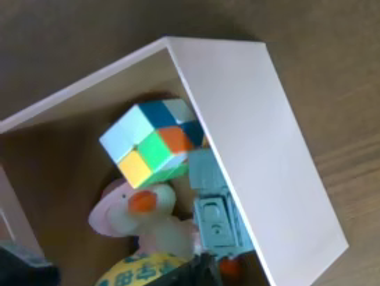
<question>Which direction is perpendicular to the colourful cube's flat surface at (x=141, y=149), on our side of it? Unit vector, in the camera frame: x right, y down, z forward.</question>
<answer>x=-0.62, y=0.19, z=-0.76</answer>
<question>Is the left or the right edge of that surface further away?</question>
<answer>the left edge</answer>
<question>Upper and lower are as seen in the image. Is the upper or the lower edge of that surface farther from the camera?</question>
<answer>the lower edge</answer>
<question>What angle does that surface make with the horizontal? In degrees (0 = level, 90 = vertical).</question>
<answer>2 degrees</answer>
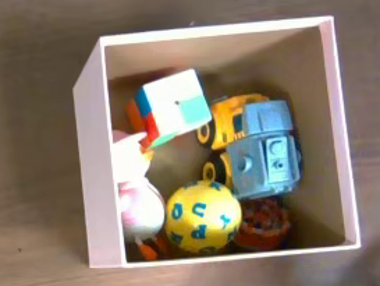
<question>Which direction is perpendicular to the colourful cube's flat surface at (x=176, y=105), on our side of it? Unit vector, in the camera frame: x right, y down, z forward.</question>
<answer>x=0.42, y=-0.26, z=-0.87</answer>
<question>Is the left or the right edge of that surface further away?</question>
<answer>the right edge</answer>
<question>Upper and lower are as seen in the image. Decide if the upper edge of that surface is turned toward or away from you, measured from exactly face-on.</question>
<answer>away from me</answer>
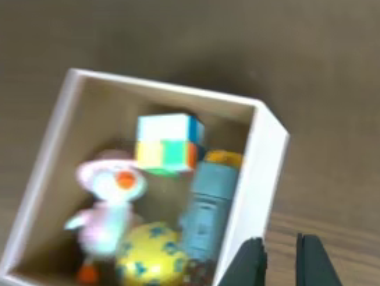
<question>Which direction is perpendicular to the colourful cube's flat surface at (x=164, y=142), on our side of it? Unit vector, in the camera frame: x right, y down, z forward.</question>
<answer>x=-0.37, y=-0.23, z=-0.90</answer>
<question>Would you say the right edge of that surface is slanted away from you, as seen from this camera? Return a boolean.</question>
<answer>false</answer>
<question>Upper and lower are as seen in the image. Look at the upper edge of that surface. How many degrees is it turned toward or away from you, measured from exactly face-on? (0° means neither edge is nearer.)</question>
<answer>away from me by 15 degrees</answer>
